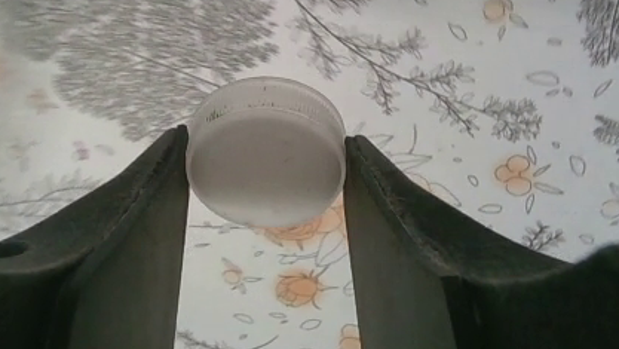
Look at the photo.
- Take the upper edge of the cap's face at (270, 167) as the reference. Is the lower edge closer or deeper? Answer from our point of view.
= deeper
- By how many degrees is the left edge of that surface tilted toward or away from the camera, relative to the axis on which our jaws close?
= 0°
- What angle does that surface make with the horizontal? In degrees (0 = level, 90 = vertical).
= 13°
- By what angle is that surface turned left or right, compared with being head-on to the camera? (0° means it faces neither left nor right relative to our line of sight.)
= 0°
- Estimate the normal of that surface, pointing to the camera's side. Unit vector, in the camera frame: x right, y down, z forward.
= x=0.05, y=0.65, z=-0.76
